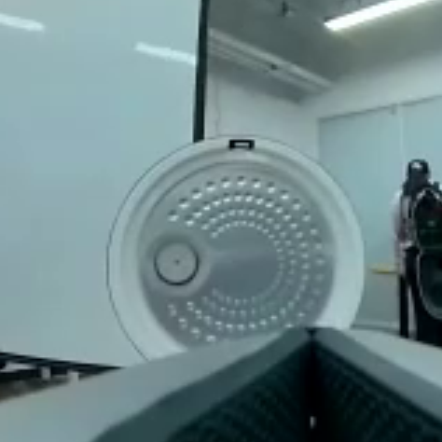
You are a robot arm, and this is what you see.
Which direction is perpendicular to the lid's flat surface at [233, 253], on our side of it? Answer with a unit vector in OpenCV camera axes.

x=0.10, y=-0.08, z=-0.99

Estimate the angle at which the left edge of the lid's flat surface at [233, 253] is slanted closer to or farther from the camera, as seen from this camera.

7 degrees closer

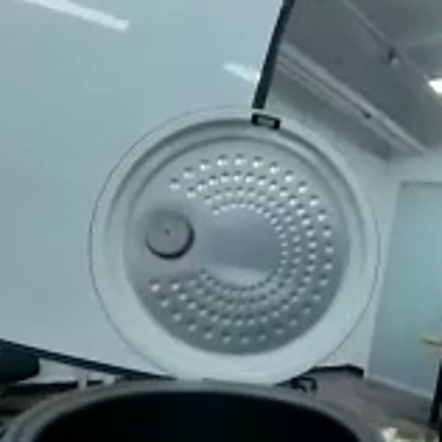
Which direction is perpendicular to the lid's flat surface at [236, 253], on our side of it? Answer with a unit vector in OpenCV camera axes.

x=-0.04, y=-0.17, z=-0.99

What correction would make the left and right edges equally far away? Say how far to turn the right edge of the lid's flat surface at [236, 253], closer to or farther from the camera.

0 degrees

